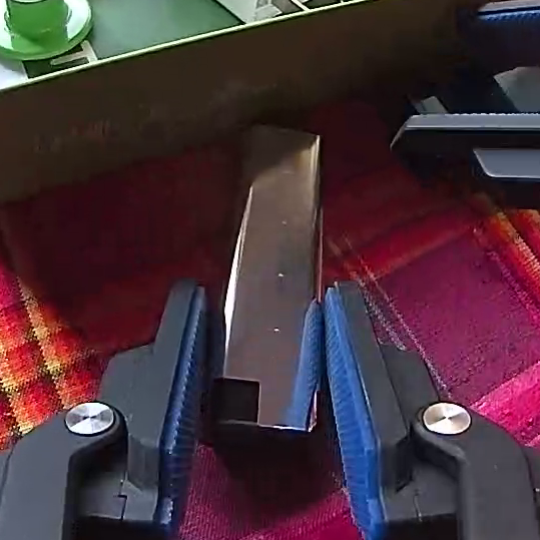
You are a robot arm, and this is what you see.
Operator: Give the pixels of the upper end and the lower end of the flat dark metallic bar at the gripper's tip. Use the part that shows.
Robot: (287, 127) and (261, 442)
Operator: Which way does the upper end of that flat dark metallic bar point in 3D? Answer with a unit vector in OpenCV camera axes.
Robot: x=0.08, y=-0.89, z=0.46
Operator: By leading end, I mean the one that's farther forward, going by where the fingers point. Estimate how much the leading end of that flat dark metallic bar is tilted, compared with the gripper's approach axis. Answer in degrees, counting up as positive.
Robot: 36
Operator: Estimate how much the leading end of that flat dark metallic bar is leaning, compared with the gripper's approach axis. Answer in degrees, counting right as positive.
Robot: 6
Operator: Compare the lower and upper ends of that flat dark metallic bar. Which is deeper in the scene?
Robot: upper
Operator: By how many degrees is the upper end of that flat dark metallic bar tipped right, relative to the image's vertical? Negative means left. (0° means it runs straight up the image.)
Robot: 5
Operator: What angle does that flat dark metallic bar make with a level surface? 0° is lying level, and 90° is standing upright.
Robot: 0 deg
